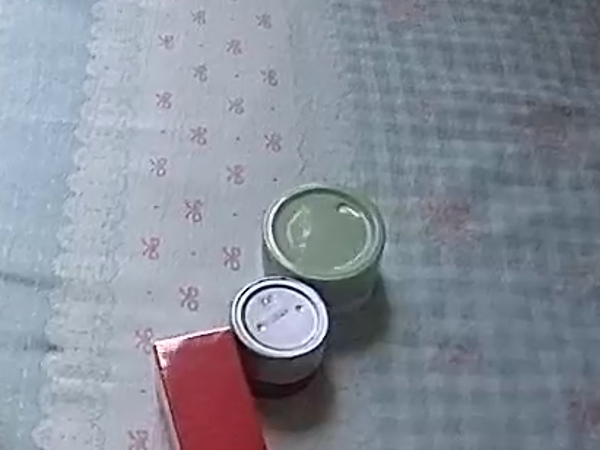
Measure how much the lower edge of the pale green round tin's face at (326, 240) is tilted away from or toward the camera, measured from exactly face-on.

36° toward the camera

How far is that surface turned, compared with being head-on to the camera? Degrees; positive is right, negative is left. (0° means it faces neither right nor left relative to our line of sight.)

6

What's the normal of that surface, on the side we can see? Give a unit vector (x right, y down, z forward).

x=0.05, y=-0.60, z=-0.80

